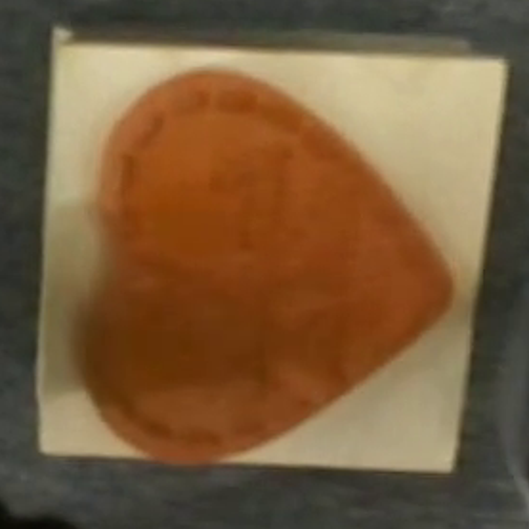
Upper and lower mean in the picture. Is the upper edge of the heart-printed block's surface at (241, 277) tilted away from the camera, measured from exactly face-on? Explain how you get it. Normal (right, down, forward): (0.12, 0.28, -0.95)
Result: nope
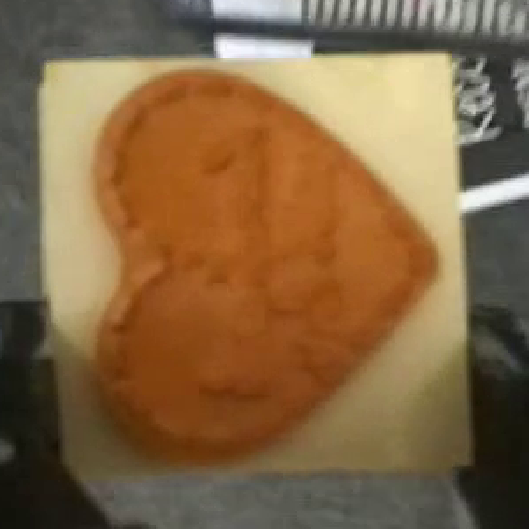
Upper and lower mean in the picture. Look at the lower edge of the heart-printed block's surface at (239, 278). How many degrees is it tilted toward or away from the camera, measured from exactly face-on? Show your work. Normal (right, down, forward): (0.22, -0.05, -0.97)
Result: 2° toward the camera
